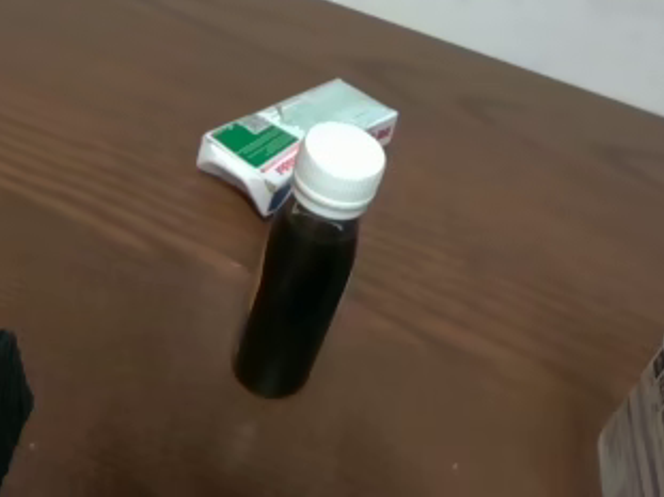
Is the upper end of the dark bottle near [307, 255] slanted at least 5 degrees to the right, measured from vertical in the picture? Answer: yep
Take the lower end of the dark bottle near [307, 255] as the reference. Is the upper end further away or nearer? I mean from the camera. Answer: nearer
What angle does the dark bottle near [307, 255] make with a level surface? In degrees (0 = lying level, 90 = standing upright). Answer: 82 degrees
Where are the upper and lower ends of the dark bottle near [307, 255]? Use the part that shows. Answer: [350, 125] and [261, 395]
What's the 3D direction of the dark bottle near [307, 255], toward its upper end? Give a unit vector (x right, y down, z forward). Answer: x=0.27, y=-0.78, z=-0.56
